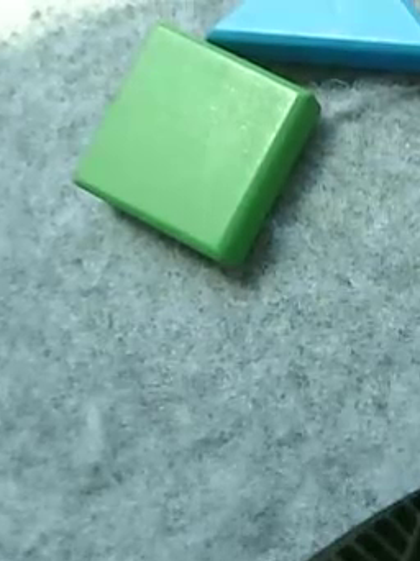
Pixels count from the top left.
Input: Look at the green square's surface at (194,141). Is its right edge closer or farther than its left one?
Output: closer
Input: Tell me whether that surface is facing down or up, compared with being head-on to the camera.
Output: up
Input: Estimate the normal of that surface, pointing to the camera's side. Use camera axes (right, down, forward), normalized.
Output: [-0.45, -0.18, -0.87]
